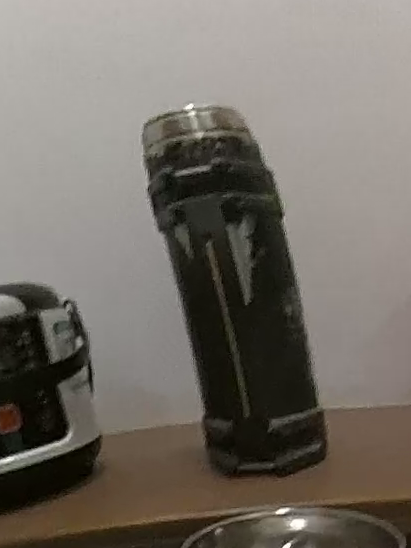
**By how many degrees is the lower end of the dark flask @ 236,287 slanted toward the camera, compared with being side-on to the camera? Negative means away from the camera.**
2

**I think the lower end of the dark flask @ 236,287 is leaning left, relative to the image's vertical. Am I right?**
No

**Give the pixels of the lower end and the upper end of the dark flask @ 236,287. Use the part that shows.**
273,475 and 178,107

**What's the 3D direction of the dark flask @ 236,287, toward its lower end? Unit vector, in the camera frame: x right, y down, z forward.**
x=0.21, y=0.98, z=-0.07

